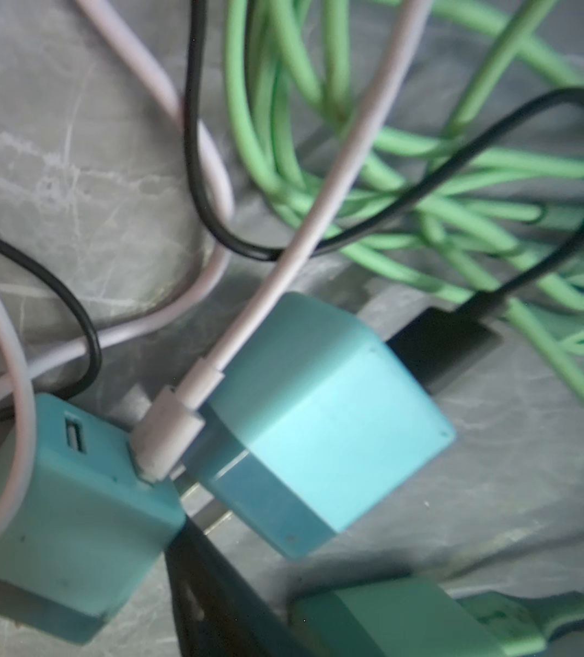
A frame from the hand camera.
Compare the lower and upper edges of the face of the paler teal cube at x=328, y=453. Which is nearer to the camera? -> Upper.
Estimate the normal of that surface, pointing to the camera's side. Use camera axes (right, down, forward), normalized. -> x=0.55, y=0.32, z=-0.77
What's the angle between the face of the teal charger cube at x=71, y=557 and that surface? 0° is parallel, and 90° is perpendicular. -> 3°.
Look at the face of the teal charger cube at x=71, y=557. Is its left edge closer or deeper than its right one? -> Closer.
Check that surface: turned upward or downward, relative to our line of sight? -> Down.
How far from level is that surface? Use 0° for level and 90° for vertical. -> 3°.
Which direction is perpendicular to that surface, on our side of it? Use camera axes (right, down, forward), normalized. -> x=0.58, y=0.28, z=-0.77
